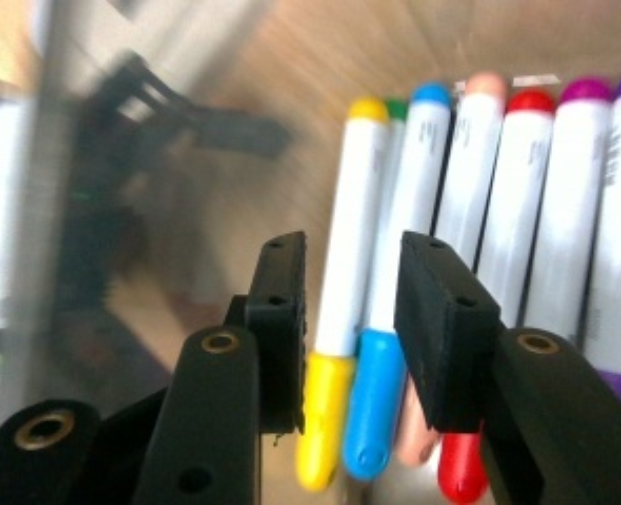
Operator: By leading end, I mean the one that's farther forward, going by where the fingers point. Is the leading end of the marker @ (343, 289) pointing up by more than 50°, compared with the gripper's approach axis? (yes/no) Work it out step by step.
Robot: Ends: upper (373, 99); lower (311, 489)
Axis, lower to upper (right, down, forward): x=0.16, y=-0.99, z=0.04
Fingers: x=-0.01, y=-0.31, z=0.95
Result: yes
